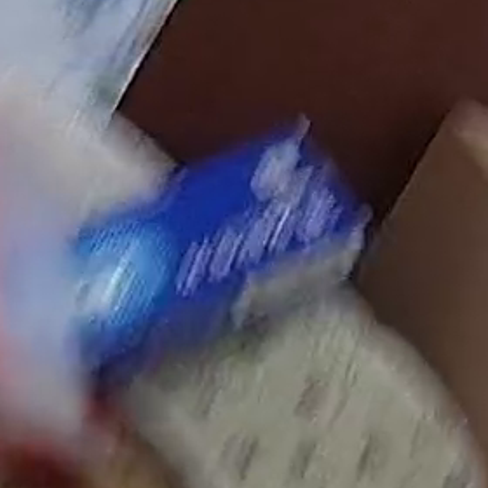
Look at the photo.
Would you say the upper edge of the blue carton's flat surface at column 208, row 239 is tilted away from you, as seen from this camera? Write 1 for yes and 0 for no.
1
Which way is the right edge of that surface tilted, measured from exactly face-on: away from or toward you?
Toward me
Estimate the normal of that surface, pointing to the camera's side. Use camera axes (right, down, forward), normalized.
(-0.14, -0.67, -0.73)
